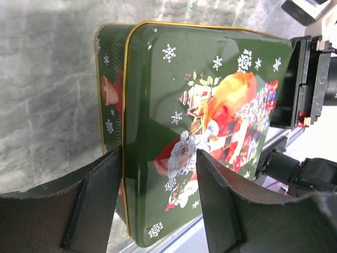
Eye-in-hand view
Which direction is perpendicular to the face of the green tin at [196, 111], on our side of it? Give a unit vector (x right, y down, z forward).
(0.61, 0.35, -0.71)
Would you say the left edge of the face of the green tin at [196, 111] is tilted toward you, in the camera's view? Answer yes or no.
yes
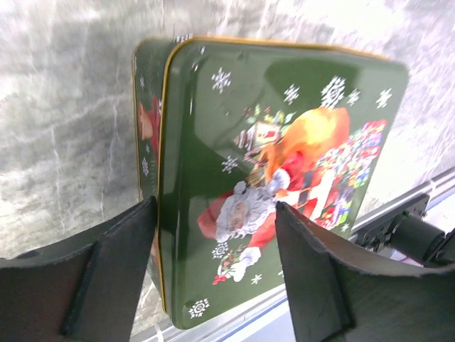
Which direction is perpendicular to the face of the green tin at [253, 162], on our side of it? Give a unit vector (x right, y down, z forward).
(0.52, 0.42, -0.74)
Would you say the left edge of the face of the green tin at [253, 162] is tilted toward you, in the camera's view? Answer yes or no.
yes
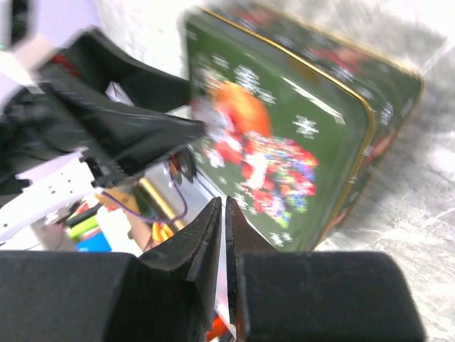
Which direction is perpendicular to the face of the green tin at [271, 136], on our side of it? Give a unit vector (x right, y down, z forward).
(-0.81, 0.43, -0.40)
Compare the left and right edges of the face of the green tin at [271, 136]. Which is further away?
left
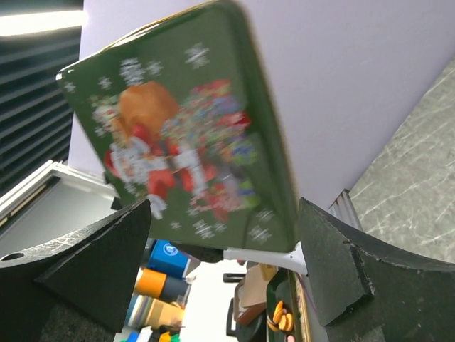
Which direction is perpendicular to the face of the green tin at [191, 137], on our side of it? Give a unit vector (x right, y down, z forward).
(-0.45, 0.47, -0.76)
